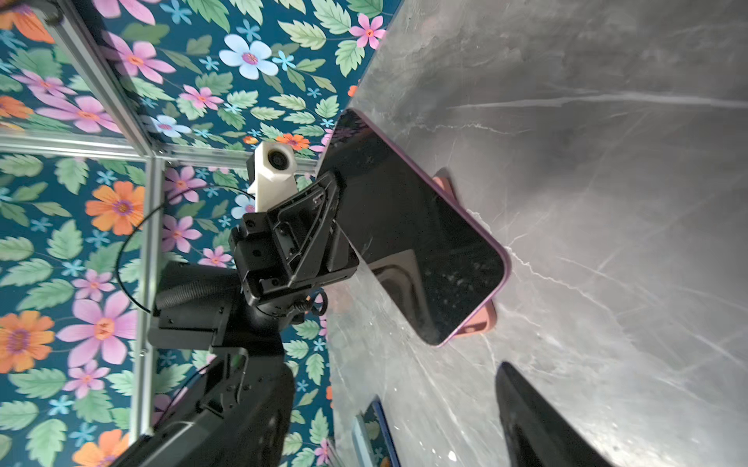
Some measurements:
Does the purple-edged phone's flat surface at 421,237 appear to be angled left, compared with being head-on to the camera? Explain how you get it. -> Normal (right, down, forward): [-0.66, 0.05, -0.75]
Result: Yep
